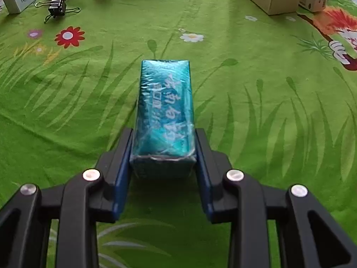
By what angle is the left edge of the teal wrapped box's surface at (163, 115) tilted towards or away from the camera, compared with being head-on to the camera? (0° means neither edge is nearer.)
0°
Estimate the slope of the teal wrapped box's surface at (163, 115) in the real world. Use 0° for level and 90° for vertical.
4°
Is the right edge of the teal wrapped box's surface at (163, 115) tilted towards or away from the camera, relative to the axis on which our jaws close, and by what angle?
0°
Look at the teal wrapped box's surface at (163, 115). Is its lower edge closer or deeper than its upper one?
closer
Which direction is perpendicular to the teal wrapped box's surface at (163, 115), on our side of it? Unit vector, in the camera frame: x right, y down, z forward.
(0.05, -0.46, -0.89)
